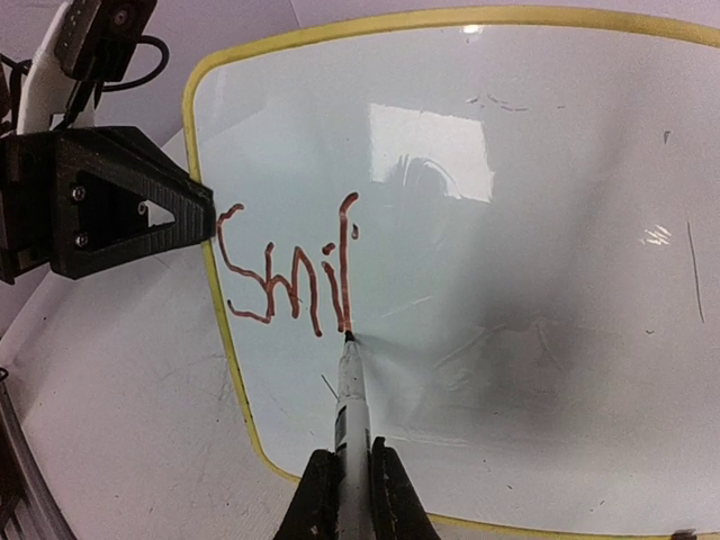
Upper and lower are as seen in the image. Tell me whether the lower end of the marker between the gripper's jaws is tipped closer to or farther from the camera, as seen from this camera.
closer
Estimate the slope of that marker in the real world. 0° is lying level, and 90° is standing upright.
36°
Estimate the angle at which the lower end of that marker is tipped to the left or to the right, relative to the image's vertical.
right by 2°
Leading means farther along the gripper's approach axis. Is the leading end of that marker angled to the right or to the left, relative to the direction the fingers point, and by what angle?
left by 1°
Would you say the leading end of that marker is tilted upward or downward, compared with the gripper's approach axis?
down
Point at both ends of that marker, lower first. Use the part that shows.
(357,539) and (349,331)
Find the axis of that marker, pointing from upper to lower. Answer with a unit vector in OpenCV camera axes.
x=0.04, y=0.28, z=-0.96
